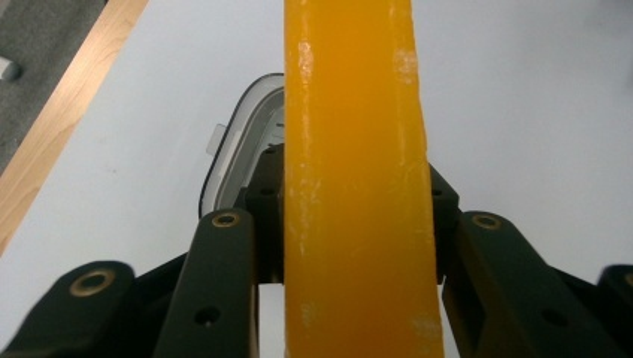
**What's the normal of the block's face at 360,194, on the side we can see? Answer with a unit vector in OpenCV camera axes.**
x=0.01, y=-0.17, z=-0.99

